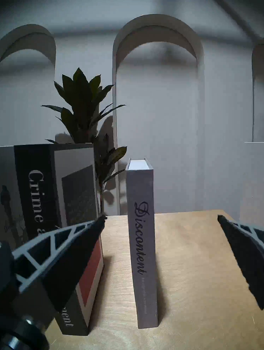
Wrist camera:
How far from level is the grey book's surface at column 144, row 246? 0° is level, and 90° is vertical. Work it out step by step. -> Normal (right, down, forward): (-0.05, 0.17, -0.98)
Up: (-0.04, -0.98, -0.19)
Result: 89 degrees.
